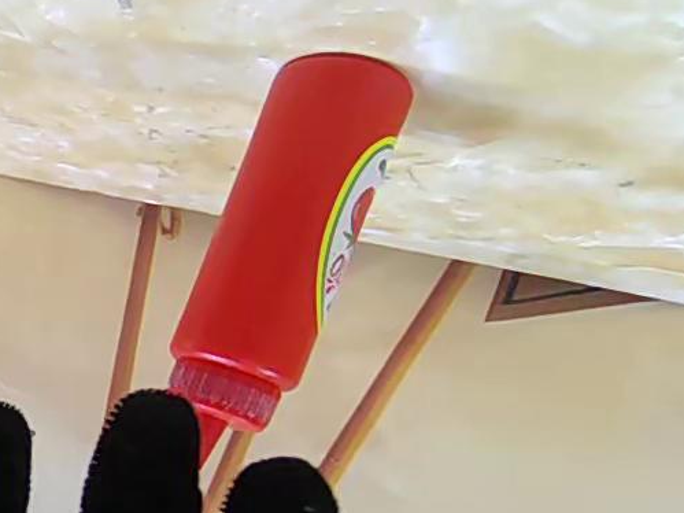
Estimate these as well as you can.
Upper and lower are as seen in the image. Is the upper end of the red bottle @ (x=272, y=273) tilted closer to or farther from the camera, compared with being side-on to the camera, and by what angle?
Farther by 16°
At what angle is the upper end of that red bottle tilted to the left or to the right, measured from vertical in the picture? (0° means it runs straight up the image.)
Right by 19°
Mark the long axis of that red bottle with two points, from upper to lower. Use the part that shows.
(x=348, y=54) and (x=205, y=460)
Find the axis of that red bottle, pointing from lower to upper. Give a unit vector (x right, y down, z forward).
[0.24, -0.92, 0.30]
